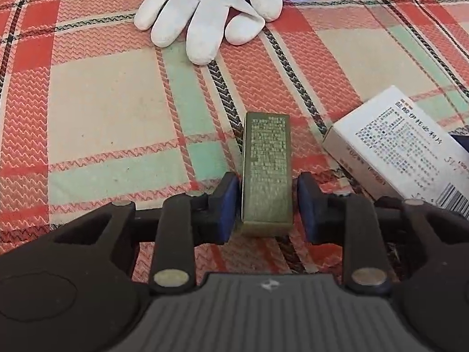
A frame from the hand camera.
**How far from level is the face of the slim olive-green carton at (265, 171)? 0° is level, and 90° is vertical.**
6°

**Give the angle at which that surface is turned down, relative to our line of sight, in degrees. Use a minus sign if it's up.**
-24

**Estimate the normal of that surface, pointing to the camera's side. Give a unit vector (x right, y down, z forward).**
(0.02, -0.39, -0.92)

